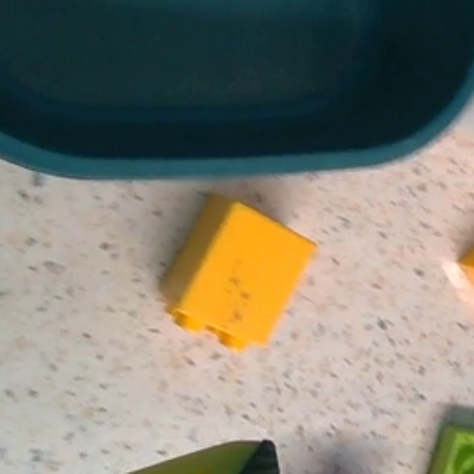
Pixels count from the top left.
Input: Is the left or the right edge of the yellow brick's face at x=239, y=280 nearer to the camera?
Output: The left edge
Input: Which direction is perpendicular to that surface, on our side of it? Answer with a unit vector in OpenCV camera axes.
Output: (0.25, 0.12, -0.96)
